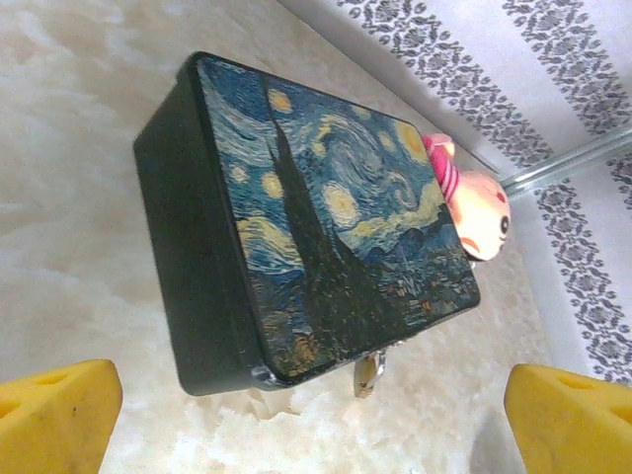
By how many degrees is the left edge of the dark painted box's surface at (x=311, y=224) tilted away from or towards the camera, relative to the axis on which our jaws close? Towards by 43 degrees.
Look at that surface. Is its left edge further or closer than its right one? Closer.
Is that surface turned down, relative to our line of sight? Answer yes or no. No.
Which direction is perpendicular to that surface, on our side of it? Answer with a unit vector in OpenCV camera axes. [0.67, -0.34, -0.66]
